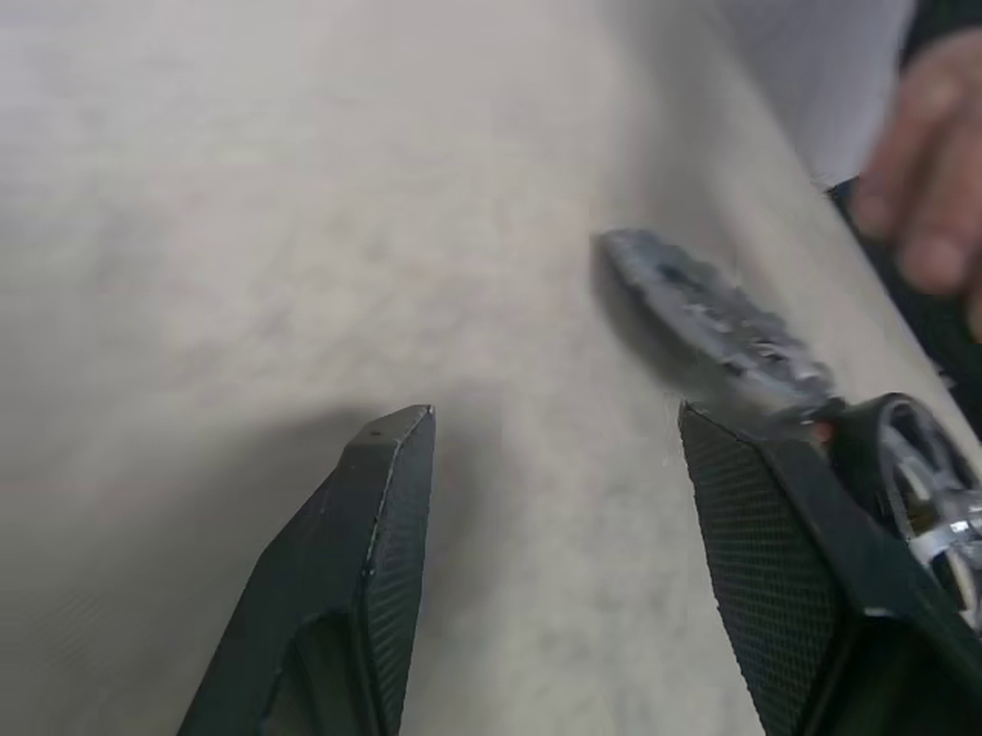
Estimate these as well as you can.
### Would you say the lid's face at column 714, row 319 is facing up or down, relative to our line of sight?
up

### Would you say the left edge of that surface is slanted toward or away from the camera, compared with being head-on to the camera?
toward

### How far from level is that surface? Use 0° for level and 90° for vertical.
11°

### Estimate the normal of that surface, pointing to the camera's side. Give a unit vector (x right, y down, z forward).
x=0.50, y=-0.63, z=-0.59

